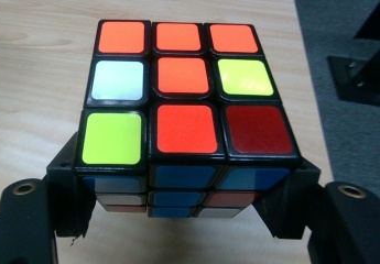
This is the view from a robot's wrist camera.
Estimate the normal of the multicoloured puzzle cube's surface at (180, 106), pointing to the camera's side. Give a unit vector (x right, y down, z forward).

[0.13, -0.48, -0.87]

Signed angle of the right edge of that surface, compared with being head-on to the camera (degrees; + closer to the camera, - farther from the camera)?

-6

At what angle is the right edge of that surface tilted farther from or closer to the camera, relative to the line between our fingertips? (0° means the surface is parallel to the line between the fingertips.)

2° closer to the camera

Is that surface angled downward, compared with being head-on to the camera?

No

